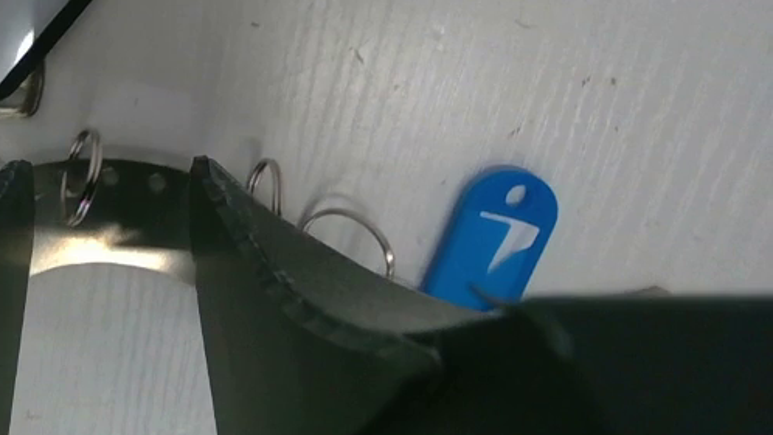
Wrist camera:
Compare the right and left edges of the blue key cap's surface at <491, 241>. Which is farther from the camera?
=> Right
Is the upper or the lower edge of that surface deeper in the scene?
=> Lower
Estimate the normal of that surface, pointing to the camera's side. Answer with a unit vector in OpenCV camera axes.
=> [0.25, 0.38, -0.89]
